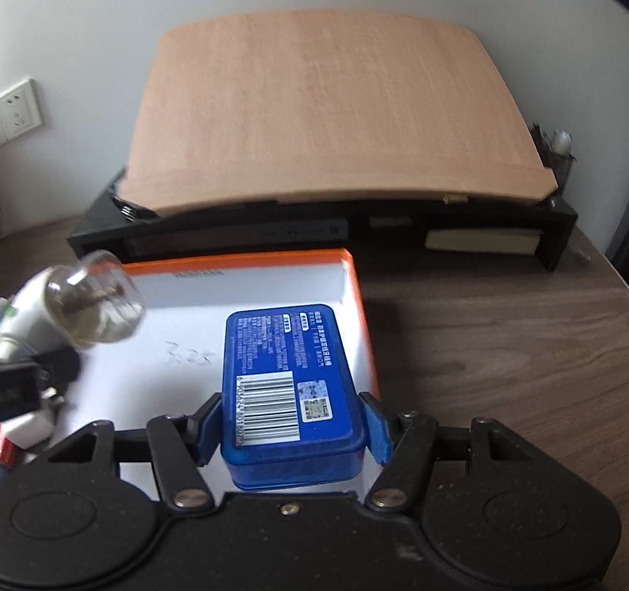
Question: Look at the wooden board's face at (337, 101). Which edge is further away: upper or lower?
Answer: The upper edge

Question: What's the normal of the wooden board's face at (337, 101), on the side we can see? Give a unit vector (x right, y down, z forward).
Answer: x=0.03, y=-0.19, z=-0.98

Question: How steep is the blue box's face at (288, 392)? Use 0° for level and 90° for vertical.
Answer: 6°

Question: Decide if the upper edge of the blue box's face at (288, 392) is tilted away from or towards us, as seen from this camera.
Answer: Away from us

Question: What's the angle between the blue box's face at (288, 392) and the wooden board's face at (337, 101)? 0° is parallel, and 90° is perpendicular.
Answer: 41°

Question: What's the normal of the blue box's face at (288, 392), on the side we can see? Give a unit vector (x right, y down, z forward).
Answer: x=-0.01, y=-0.78, z=-0.62

